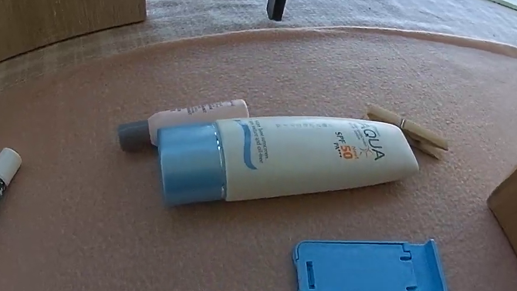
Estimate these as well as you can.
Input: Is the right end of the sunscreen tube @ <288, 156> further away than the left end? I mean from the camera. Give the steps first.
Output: Ends: right <417, 151>; left <160, 168>
Axis, left to right (right, down, forward): (0.96, -0.06, 0.27)
Result: Yes.
